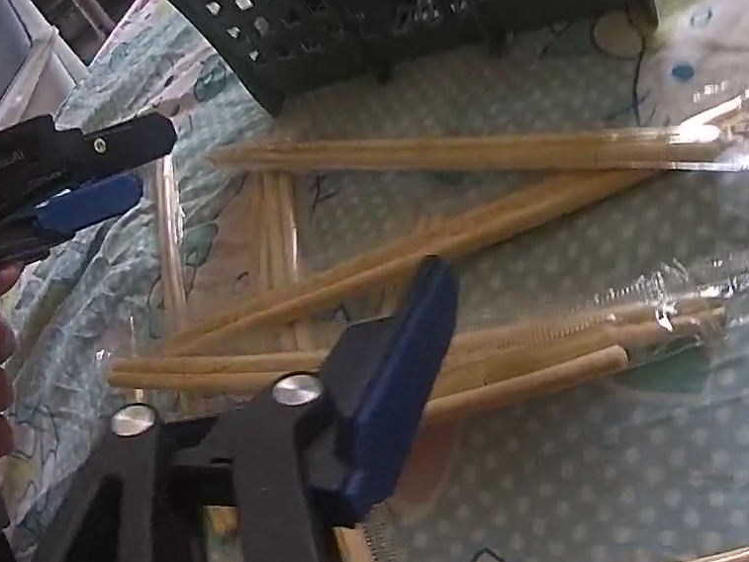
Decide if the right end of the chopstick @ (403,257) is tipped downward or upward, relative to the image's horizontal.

up

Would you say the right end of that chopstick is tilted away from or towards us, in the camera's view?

towards

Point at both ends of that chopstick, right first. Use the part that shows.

(649,158) and (160,347)

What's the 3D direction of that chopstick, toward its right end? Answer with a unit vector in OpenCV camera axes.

x=0.87, y=-0.34, z=-0.36

